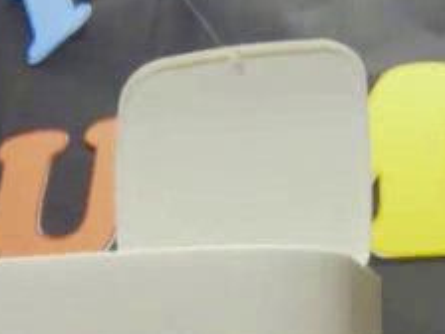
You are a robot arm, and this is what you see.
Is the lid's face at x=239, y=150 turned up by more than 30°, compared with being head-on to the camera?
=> No
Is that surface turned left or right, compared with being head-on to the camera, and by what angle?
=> Left by 18°
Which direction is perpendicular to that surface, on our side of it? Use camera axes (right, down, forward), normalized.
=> [-0.33, -0.20, -0.92]
